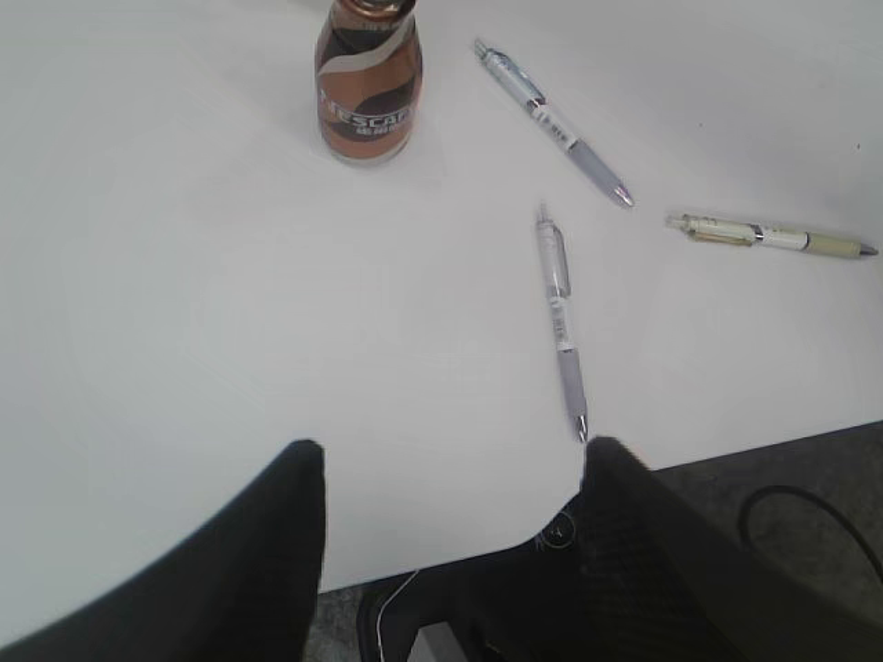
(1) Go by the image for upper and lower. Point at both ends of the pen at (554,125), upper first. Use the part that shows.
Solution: (476,39) and (630,208)
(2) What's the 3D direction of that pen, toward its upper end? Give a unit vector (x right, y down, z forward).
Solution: x=-0.67, y=-0.74, z=0.02
